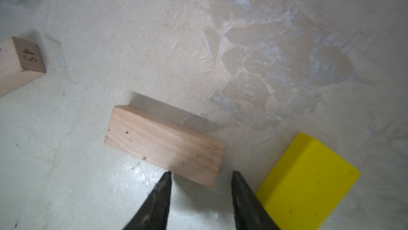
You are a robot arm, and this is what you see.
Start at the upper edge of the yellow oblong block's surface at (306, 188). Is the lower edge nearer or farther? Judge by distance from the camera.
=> Farther
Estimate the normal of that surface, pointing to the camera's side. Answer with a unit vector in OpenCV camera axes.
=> (-0.11, 0.08, -0.99)
